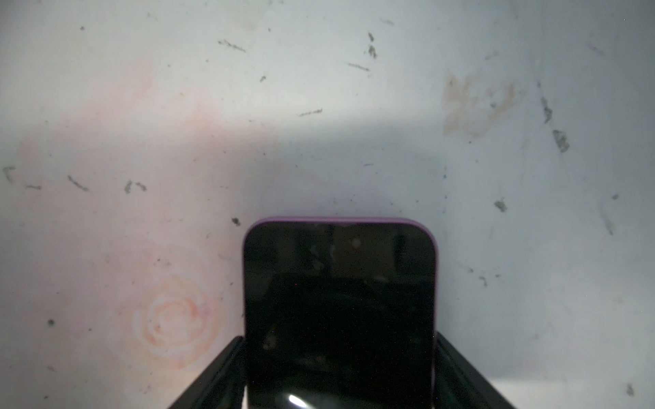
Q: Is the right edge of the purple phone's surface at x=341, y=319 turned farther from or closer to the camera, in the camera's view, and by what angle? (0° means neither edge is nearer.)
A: closer by 2 degrees
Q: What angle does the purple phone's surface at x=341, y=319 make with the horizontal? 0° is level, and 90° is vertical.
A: 2 degrees
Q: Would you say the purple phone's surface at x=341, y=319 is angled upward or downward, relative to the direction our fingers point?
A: up
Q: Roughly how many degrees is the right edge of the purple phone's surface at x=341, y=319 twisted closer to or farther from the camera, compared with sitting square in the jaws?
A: closer by 4 degrees
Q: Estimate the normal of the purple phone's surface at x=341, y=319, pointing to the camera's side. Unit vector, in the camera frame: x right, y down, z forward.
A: [-0.08, 0.02, -1.00]
